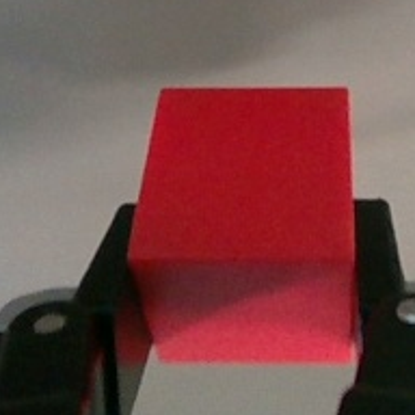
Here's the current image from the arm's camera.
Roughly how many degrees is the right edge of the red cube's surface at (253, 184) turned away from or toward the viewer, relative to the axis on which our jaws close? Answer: 1° toward the viewer
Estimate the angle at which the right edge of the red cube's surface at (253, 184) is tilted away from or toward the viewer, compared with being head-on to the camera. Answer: 5° toward the viewer
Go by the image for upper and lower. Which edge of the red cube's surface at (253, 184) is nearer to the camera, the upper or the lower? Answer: the lower edge
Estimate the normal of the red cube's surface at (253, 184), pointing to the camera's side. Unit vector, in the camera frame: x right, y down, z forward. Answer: x=-0.11, y=-0.55, z=-0.83
